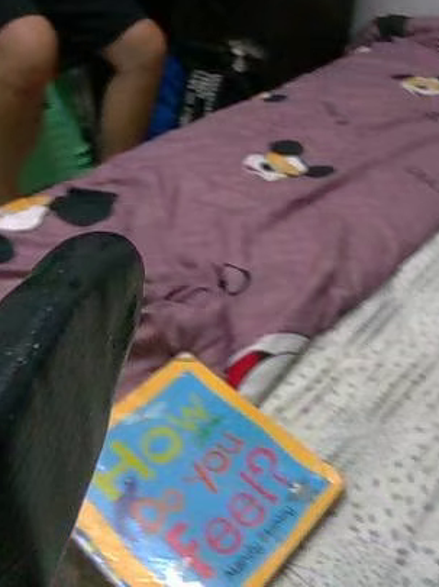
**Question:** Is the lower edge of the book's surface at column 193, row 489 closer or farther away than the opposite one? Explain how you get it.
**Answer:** Normal (right, down, forward): x=0.02, y=-0.71, z=-0.70
Result: closer

